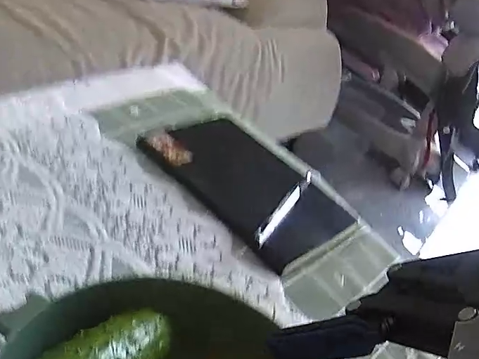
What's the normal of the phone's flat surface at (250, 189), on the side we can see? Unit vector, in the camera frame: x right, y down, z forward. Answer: [0.31, -0.78, -0.54]
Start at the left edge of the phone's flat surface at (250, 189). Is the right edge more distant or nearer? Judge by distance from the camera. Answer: More distant.
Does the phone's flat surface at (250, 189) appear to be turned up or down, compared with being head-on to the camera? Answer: Up.
